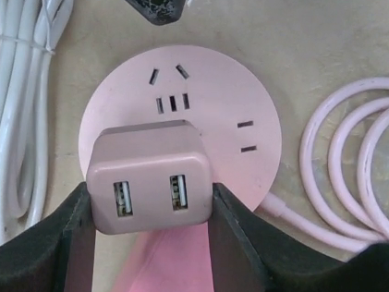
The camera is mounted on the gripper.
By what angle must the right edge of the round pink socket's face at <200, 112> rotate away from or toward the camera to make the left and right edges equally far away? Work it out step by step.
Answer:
Normal (right, down, forward): [0.12, 0.24, -0.96]
Result: turn it 8° toward the camera
